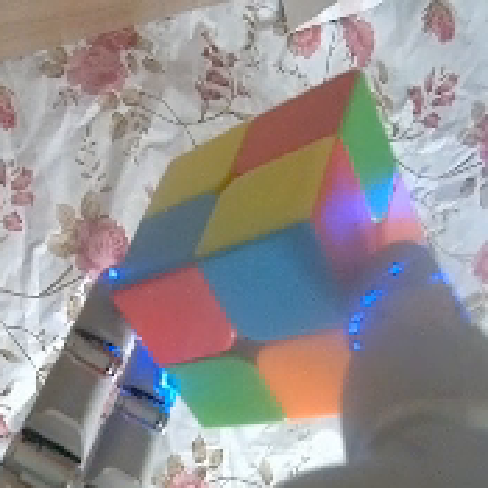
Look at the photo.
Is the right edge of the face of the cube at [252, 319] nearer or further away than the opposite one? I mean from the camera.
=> Nearer.
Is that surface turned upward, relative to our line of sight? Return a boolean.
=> False
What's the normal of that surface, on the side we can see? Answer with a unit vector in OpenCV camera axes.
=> x=-0.20, y=0.59, z=-0.78
